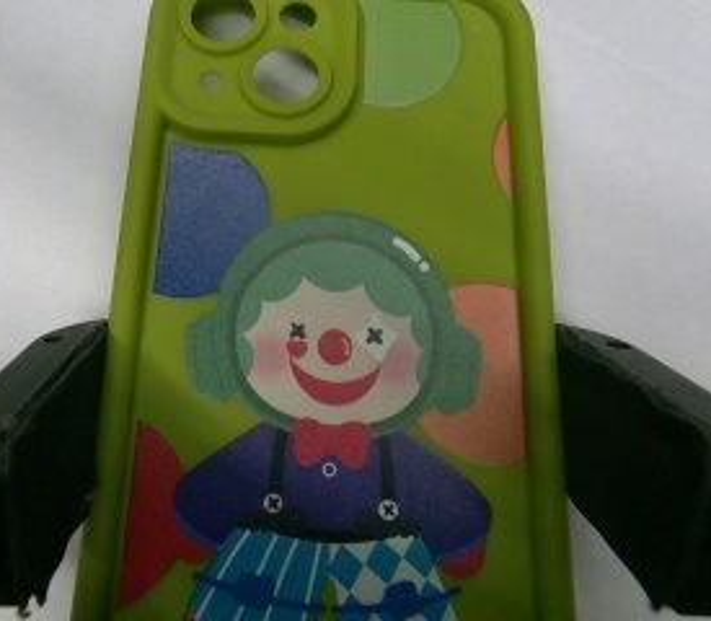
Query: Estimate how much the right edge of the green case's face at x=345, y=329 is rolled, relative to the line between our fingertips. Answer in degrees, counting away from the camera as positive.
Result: -1
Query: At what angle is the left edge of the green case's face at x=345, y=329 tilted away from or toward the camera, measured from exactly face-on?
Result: Toward by 7°
